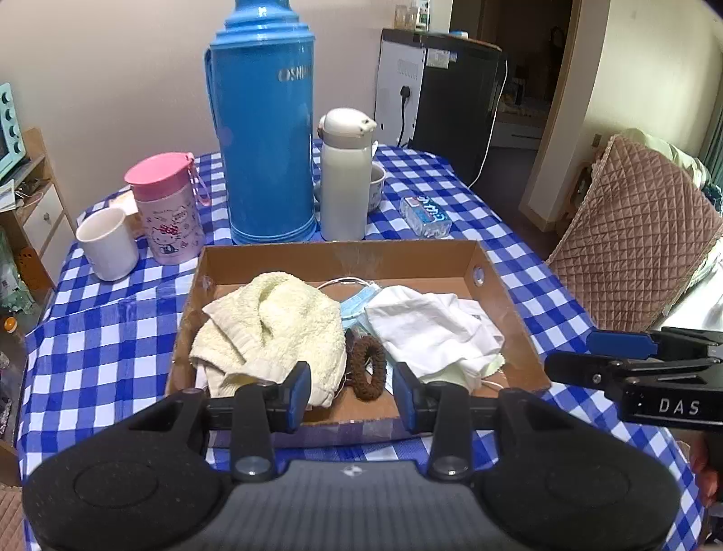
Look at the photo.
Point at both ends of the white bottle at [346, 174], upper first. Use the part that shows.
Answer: [351, 107] and [341, 241]
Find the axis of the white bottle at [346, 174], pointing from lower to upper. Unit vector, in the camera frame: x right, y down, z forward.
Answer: [0.09, -0.72, -0.69]
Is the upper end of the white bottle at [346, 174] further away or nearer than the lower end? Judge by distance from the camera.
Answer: nearer
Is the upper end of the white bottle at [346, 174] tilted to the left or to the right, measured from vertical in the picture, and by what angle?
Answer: to the right by 4°
